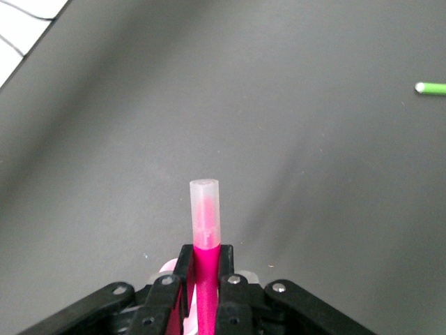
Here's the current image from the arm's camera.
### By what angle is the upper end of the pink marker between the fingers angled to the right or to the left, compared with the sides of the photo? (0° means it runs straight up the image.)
to the left by 1 deg

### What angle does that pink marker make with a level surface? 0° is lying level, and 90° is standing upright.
16 deg

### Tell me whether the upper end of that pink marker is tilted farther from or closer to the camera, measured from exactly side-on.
closer to the camera

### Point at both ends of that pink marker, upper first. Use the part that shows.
205,179 and 207,334

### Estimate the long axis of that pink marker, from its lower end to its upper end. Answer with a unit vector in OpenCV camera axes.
(0.00, -0.98, -0.18)

